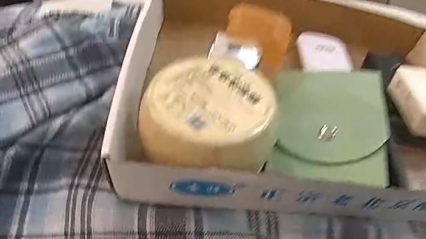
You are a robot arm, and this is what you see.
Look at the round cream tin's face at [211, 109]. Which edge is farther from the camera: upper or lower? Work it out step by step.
Normal (right, down, forward): [0.08, -0.68, -0.73]
Result: the upper edge
